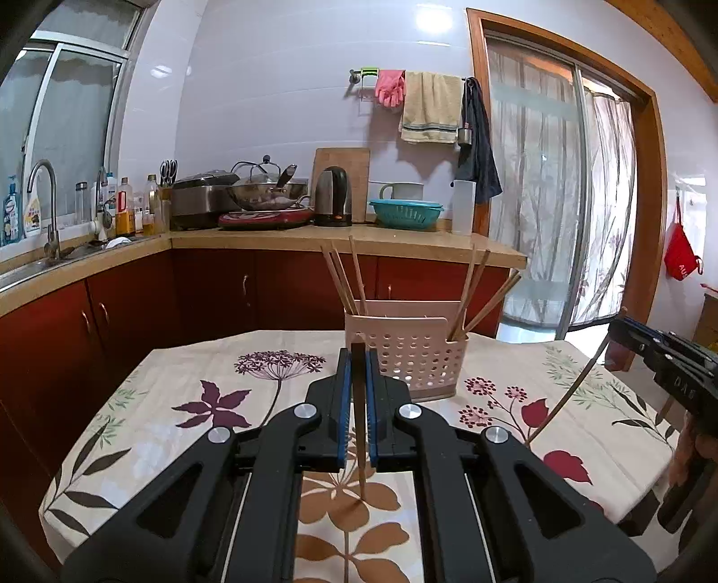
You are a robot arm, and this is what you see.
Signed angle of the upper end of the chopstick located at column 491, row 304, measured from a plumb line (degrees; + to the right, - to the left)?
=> 29
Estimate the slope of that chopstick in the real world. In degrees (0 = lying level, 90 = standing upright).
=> 59°
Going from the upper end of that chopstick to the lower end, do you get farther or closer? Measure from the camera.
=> farther
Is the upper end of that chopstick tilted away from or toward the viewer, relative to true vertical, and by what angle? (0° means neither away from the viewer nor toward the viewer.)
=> toward by 13°
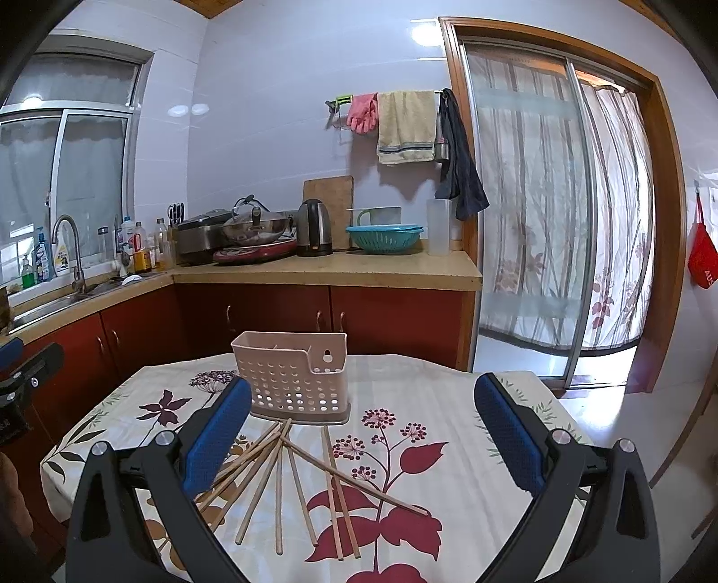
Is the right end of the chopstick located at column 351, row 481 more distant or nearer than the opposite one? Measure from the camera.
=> nearer
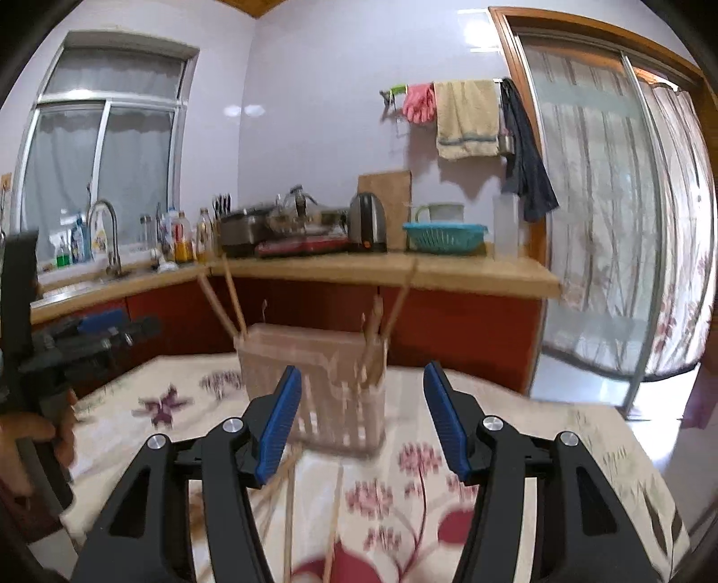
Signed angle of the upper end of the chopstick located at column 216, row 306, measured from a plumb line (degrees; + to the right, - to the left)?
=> -23
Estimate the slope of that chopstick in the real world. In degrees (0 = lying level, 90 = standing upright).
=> 67°
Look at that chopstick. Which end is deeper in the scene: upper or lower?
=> lower
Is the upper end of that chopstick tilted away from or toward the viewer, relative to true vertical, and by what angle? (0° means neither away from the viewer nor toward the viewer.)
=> away by 3°
